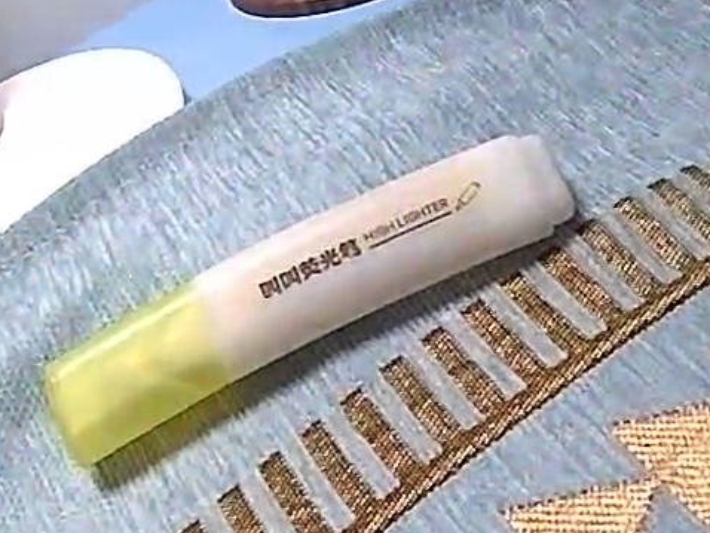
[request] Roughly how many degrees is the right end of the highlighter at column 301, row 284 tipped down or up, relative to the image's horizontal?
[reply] 27 degrees up
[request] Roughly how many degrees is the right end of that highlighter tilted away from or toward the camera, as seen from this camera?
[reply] 1 degree away
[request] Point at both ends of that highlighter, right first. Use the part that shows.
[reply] column 562, row 168 and column 56, row 427
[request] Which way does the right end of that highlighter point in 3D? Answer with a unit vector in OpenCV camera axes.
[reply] (0.91, -0.41, 0.07)
